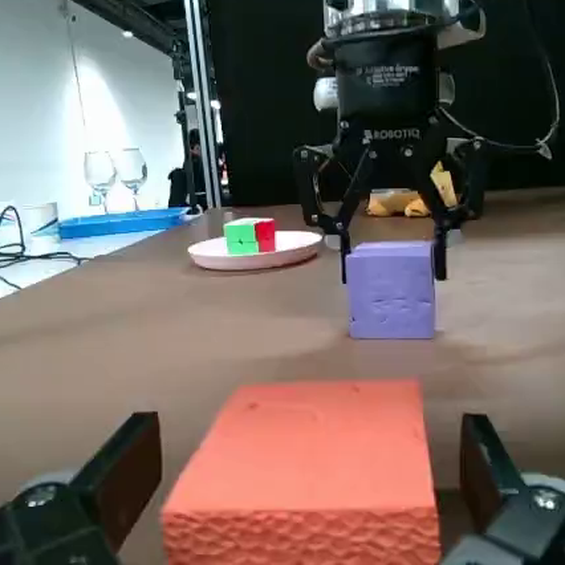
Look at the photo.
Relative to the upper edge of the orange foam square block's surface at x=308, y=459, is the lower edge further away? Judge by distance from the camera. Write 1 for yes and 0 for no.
0
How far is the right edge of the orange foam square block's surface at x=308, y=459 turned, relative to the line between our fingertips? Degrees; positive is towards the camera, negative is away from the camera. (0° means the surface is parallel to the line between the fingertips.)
4
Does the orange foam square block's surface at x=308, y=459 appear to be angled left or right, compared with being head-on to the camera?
Left
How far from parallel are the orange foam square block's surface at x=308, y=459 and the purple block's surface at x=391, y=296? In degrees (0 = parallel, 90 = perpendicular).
90 degrees
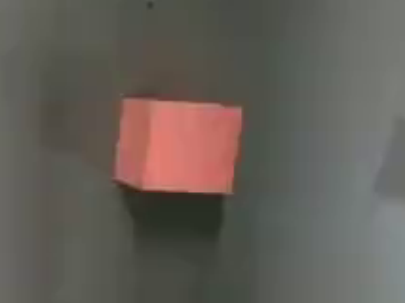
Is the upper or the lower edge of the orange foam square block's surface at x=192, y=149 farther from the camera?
The lower edge
